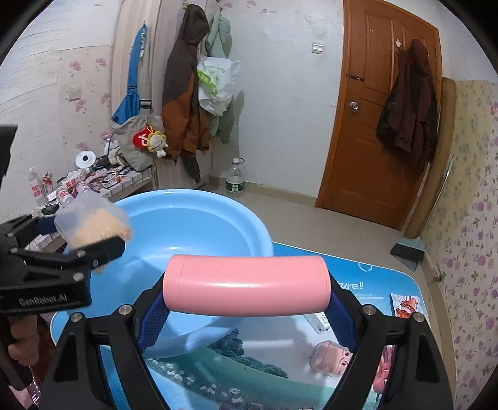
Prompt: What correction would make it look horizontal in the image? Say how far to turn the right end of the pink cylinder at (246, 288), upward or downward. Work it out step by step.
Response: Ends: right (330, 282); left (162, 284)
Result: 0 deg

